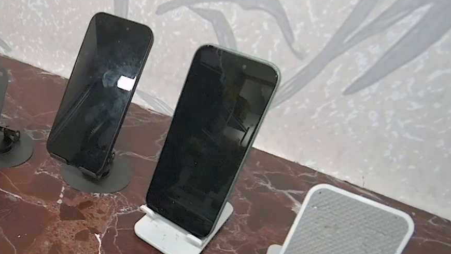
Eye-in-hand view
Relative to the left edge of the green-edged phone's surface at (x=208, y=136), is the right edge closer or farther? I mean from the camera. Closer
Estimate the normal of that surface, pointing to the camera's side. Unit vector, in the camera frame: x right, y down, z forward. (-0.26, 0.03, -0.96)
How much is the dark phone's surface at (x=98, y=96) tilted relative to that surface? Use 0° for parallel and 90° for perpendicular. 18 degrees
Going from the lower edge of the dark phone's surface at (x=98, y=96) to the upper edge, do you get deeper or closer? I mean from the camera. Deeper
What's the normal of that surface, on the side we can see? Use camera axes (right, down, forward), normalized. (-0.03, -0.17, -0.98)
